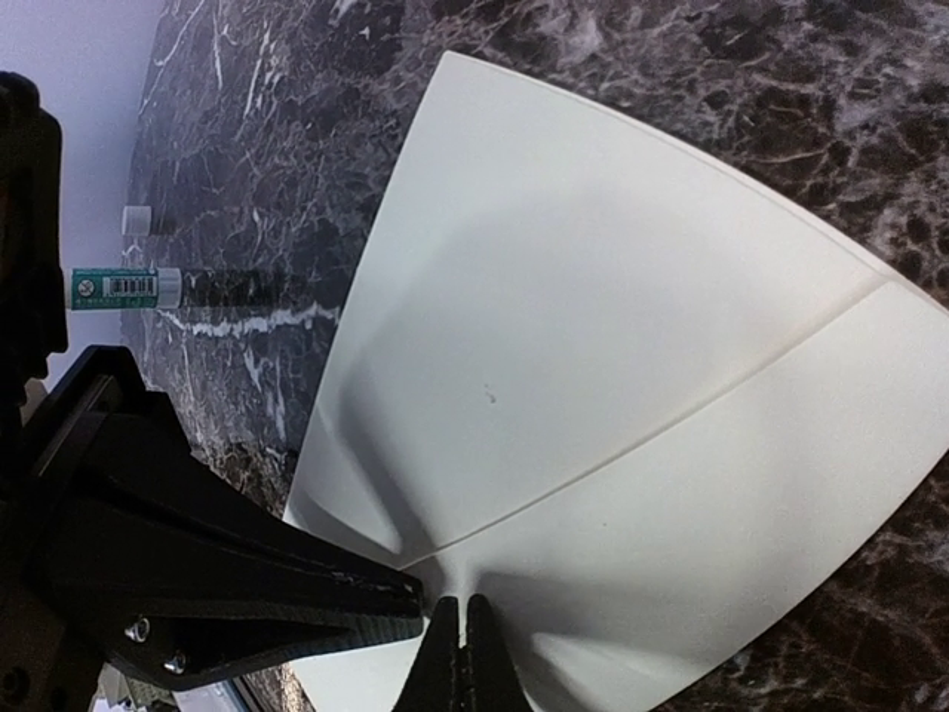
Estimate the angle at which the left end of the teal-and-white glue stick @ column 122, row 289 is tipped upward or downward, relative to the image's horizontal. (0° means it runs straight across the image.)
1° down.

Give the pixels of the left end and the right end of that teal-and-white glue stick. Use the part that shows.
column 63, row 291 and column 181, row 288

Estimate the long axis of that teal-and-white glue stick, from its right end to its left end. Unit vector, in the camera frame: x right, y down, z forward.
x=-0.69, y=0.06, z=-0.72

